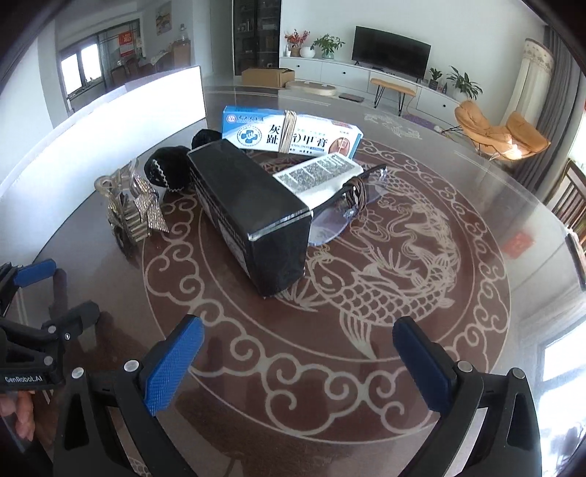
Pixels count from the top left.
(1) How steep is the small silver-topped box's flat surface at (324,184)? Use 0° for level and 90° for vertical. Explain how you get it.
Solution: Normal (right, down, forward): [0.02, -0.61, -0.79]
Up: [0.03, -0.63, -0.77]
Result: 2°.
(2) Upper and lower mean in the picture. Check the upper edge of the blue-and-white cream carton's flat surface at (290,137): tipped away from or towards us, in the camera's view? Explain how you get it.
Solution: Normal (right, down, forward): [0.09, 0.76, -0.65]
Result: Towards us.
